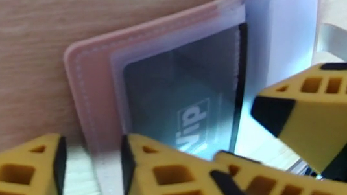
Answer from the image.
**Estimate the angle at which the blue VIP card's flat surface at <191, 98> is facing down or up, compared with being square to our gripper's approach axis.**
19 degrees up

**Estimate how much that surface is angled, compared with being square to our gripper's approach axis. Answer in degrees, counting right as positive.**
16

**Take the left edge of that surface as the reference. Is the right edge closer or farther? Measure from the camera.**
Farther

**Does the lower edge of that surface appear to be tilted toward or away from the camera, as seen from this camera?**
Away

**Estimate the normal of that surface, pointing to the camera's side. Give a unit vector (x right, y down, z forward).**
[0.54, 0.41, -0.74]

